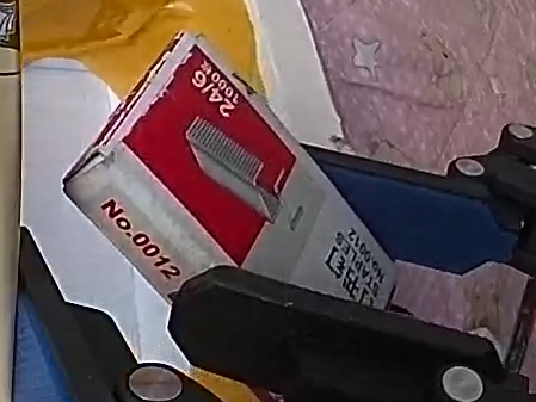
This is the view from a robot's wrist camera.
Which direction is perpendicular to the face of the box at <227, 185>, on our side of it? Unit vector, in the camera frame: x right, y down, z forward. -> (0.69, -0.30, -0.67)
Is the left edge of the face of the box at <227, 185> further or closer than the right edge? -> closer
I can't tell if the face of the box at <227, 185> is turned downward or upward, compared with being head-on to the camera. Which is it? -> up
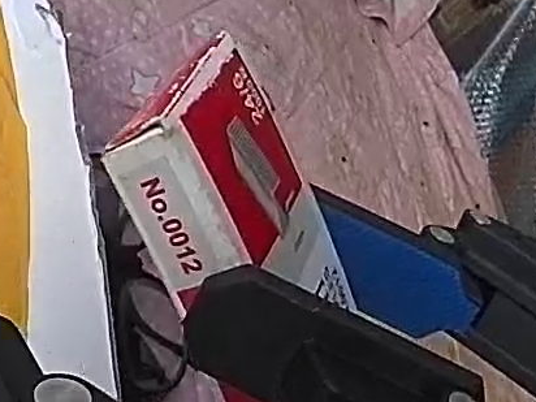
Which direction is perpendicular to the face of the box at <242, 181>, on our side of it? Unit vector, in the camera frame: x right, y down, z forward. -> (0.85, -0.24, -0.46)
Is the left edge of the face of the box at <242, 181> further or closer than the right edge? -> closer
